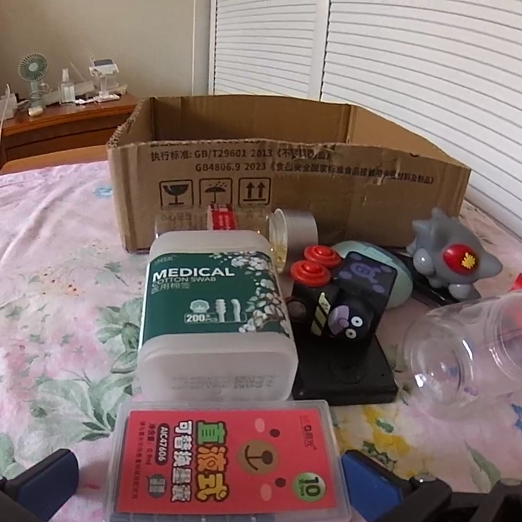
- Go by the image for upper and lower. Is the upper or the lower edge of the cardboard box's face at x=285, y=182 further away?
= The lower edge
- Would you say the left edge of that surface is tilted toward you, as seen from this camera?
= Yep
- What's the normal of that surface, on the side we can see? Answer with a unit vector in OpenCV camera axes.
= [0.17, 0.53, -0.83]
